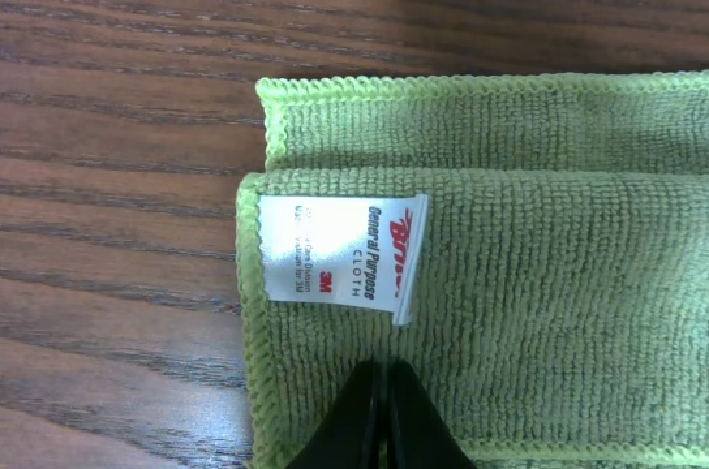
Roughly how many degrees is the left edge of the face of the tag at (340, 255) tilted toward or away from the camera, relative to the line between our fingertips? 5° away.
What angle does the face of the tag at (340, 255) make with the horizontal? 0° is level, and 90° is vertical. 15°.
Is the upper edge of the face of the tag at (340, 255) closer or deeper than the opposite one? Closer.
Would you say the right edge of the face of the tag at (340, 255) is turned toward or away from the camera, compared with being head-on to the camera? Toward.
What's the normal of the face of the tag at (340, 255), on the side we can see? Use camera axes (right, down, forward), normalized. x=-0.15, y=0.20, z=-0.97
